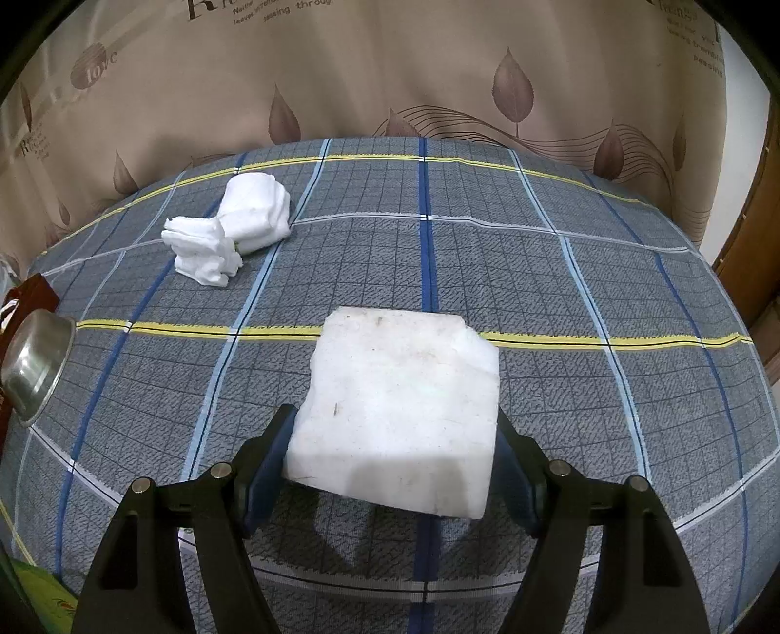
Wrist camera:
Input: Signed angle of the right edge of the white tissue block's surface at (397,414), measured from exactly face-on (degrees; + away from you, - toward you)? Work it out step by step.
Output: Normal (right, down, forward): (-0.04, -0.60, -0.80)
Result: -1
